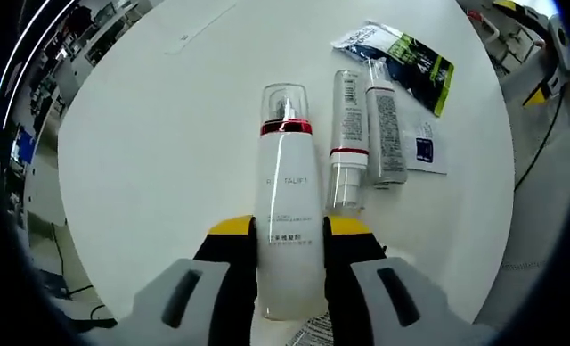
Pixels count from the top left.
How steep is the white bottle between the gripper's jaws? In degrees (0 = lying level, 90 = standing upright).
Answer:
4 degrees
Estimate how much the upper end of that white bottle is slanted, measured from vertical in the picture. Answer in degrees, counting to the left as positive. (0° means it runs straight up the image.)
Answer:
2
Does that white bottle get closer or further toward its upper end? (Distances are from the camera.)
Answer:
further
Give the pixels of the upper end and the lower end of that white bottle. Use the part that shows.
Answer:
(x=283, y=84) and (x=293, y=319)
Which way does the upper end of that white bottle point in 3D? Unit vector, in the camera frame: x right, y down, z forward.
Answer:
[-0.03, -0.94, 0.33]
